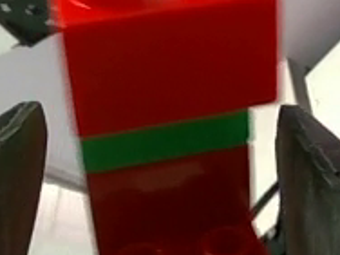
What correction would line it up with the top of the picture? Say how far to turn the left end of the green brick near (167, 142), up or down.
Turn it 11 deg up
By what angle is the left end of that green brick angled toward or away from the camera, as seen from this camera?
4 deg toward
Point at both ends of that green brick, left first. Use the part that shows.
(82, 158) and (251, 126)
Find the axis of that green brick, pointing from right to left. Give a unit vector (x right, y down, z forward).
(-0.98, 0.18, -0.08)
